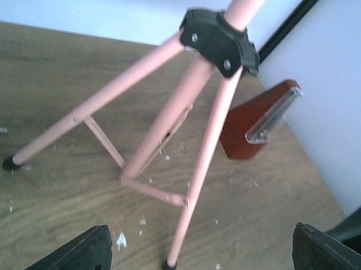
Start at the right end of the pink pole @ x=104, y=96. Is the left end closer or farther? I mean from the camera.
farther
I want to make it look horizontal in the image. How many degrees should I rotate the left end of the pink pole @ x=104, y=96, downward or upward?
turn it 36 degrees up
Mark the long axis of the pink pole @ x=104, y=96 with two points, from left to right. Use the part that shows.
x=14, y=163 and x=184, y=37
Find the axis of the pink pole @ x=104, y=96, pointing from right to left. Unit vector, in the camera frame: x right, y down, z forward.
x=-0.77, y=0.39, z=0.51
